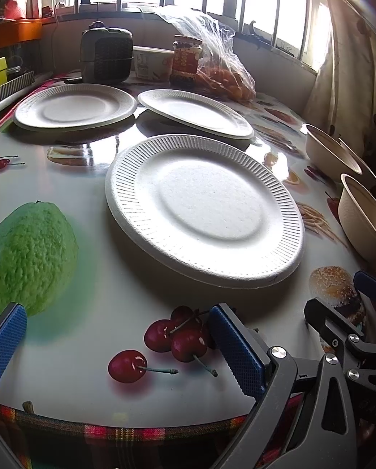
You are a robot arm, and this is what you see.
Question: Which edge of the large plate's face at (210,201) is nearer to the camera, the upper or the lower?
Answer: lower

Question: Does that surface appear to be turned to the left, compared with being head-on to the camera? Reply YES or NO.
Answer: NO

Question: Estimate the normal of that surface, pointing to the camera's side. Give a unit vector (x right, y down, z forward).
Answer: (0.26, -0.60, -0.75)

